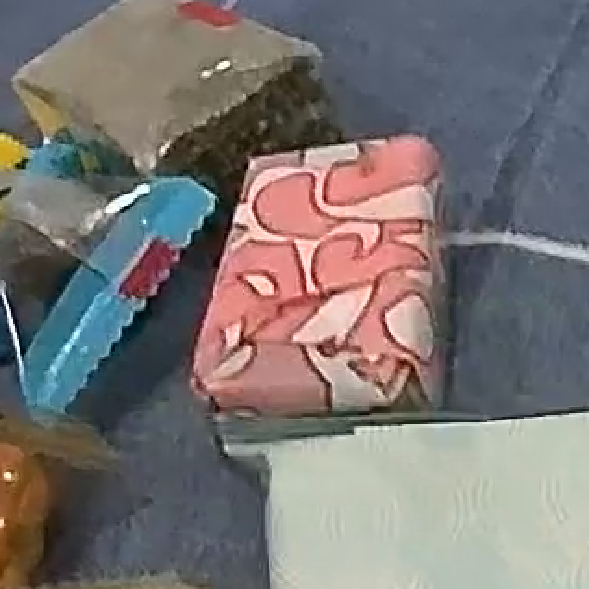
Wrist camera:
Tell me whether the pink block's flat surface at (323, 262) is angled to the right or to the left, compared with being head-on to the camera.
to the left
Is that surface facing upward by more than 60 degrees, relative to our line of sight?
no
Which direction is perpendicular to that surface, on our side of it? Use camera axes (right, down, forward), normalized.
(-0.31, -0.61, -0.73)
